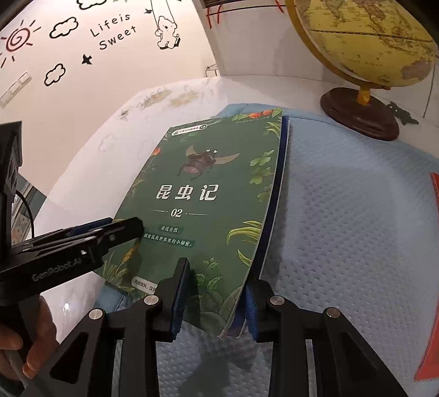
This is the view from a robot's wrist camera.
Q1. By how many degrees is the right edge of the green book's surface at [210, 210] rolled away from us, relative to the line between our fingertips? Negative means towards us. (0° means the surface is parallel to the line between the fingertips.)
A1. -22

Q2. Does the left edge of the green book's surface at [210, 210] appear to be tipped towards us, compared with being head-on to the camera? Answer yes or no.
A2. No

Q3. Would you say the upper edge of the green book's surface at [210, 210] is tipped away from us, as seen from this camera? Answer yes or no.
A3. Yes

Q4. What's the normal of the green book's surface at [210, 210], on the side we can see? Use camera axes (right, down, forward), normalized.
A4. (-0.34, -0.55, -0.76)

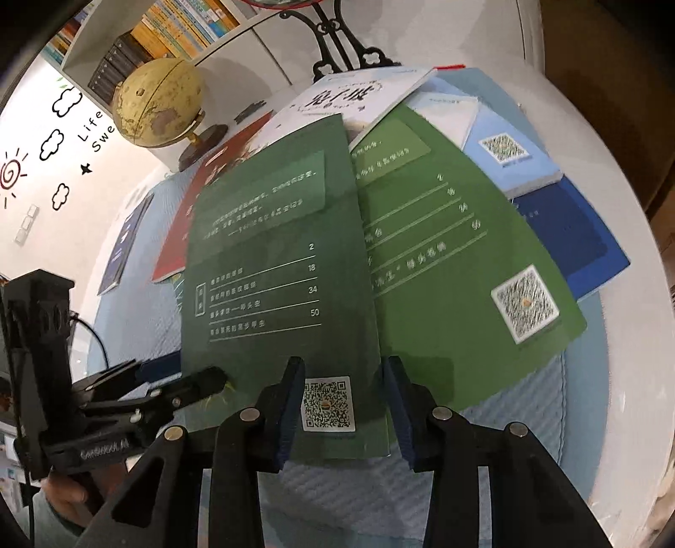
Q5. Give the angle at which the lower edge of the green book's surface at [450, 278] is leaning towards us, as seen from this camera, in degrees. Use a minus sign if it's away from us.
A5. 18

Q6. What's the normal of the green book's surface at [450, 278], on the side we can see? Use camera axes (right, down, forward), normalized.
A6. (-0.38, -0.31, -0.87)

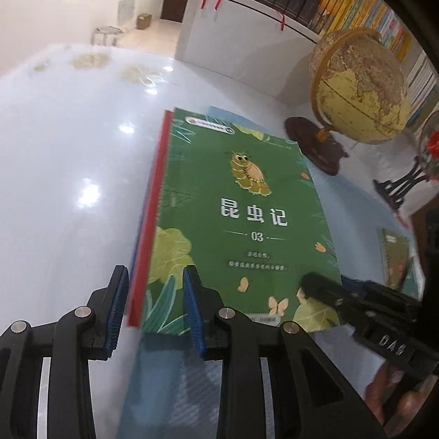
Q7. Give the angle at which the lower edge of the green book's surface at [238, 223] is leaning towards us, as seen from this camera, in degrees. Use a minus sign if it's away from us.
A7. 31

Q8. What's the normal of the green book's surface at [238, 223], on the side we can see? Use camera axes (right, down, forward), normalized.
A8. (0.30, -0.49, -0.82)

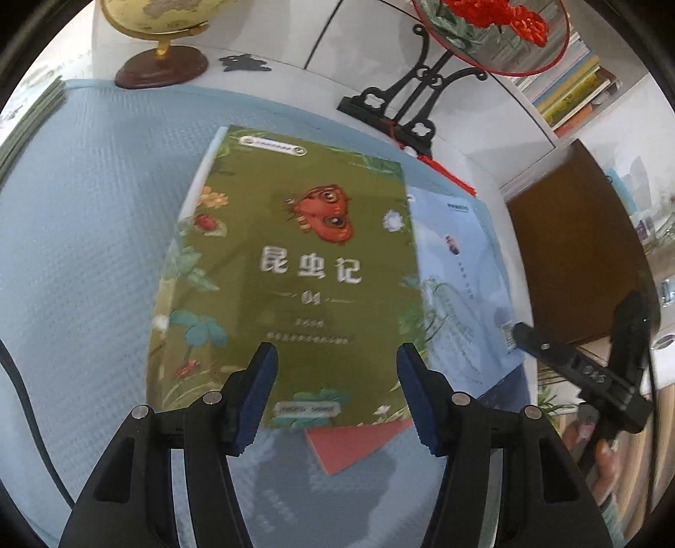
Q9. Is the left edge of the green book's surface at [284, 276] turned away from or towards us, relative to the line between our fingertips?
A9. Towards us

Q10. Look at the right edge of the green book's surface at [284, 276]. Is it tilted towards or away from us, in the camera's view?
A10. Away from us

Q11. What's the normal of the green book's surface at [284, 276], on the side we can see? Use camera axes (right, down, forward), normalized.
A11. (0.35, -0.36, -0.87)

